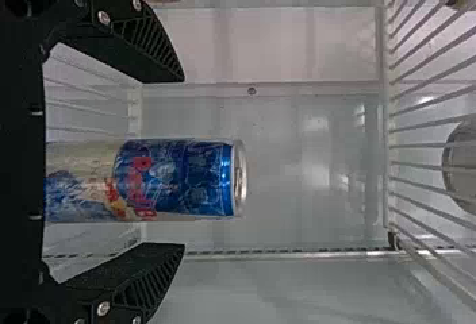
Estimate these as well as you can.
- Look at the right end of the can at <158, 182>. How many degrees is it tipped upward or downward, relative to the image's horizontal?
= 2 deg downward.
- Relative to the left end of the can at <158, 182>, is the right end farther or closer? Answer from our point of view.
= Closer.
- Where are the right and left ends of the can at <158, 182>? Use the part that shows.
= <246, 184> and <44, 179>
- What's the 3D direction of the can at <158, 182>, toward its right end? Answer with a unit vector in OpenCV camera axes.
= x=0.98, y=0.03, z=-0.19
